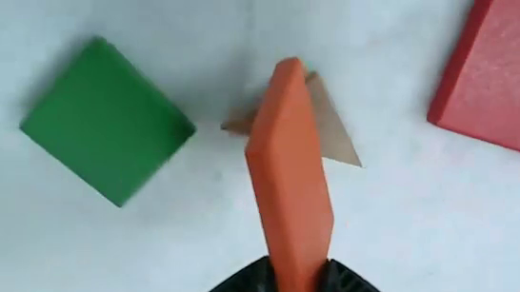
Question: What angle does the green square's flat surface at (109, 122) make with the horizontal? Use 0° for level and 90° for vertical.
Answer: 2°.

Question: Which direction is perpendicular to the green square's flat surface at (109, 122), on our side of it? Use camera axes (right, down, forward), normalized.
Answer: x=0.04, y=0.16, z=-0.99

